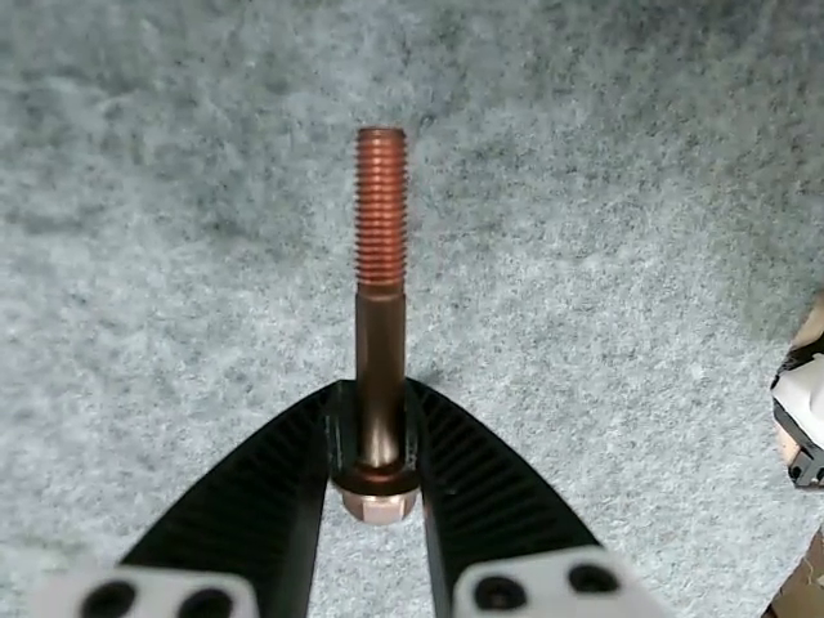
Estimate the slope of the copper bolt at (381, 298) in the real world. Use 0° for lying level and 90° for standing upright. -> 12 degrees.
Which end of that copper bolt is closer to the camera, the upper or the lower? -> Upper.
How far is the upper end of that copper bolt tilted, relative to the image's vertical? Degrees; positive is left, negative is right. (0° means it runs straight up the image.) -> 1
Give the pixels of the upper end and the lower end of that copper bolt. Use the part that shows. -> (378, 128) and (383, 468)
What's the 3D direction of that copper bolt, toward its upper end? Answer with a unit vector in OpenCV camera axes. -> (0.00, -0.97, -0.23)
